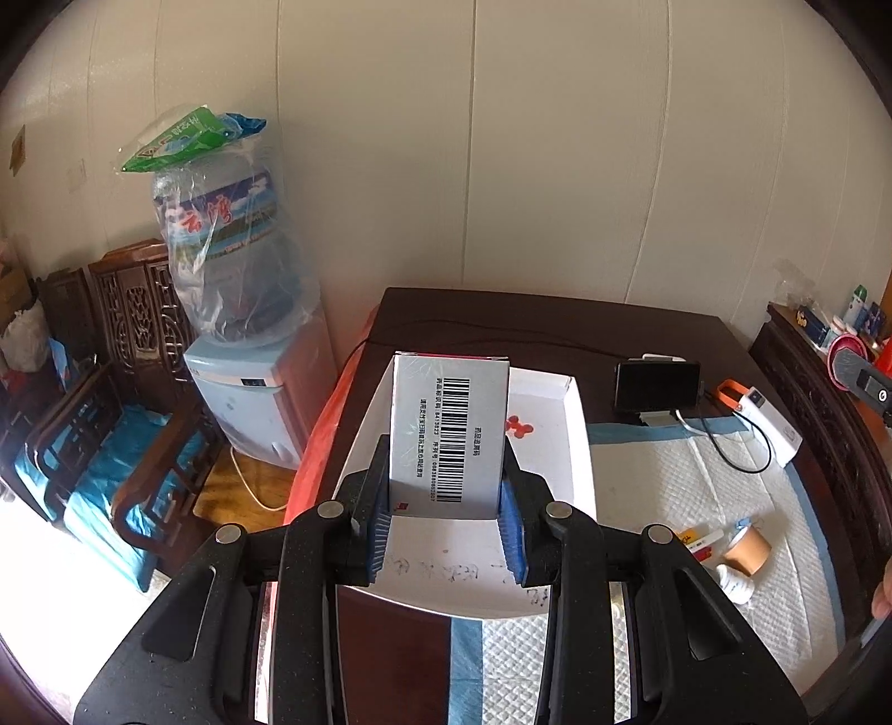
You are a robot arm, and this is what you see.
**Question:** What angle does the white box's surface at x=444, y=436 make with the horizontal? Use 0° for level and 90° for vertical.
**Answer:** 53°

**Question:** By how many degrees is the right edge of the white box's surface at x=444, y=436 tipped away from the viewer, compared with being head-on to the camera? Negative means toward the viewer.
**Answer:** 3

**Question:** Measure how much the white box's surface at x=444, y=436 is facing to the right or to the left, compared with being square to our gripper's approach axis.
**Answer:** right by 2°

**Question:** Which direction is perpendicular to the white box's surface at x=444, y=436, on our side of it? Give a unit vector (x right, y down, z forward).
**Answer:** x=0.06, y=0.04, z=-1.00

